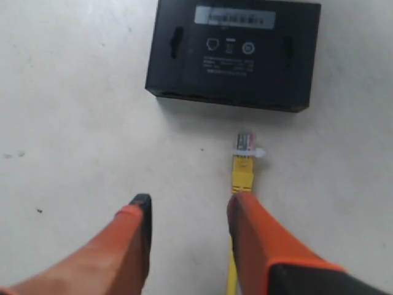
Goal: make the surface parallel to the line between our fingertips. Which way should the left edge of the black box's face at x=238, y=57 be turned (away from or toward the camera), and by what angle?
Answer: turn it 7 degrees toward the camera
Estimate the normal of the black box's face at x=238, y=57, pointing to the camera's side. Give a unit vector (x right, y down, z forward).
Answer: [-0.11, -0.03, -0.99]
